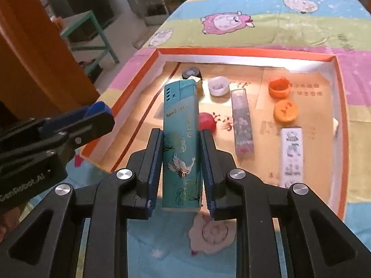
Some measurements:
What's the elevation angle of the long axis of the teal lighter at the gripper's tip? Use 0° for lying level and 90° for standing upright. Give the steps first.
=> Ends: upper (180,77); lower (182,211)
Axis, lower to upper (right, down, forward): [-0.02, -0.97, 0.25]
Up: [-0.26, -0.52, -0.82]
Result: 18°
